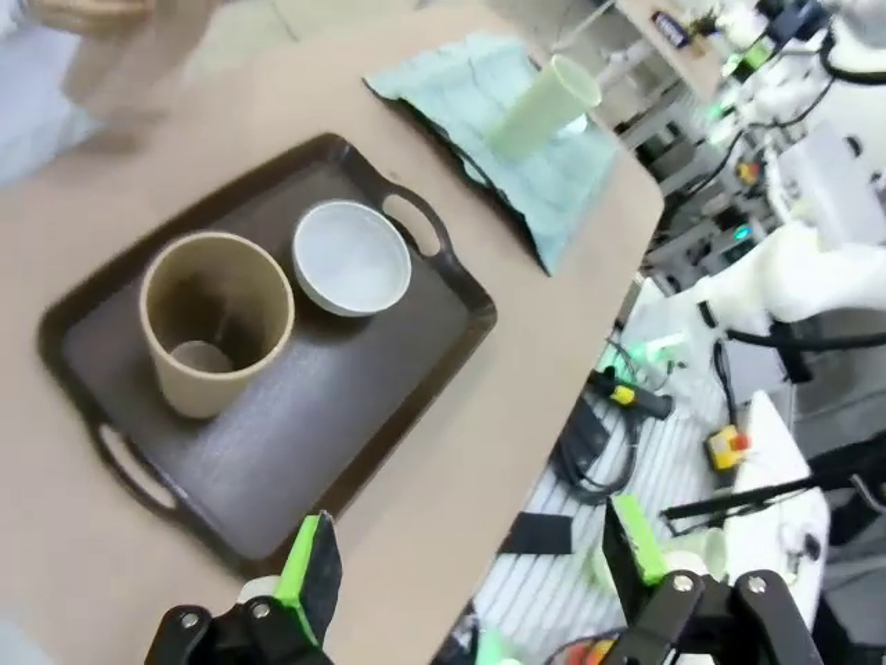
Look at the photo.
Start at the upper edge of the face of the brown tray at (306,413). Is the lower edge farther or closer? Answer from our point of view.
Closer
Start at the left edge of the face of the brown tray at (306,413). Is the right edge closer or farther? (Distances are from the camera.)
Farther
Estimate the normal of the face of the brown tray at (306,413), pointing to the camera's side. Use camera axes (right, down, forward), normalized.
(0.52, -0.34, -0.78)
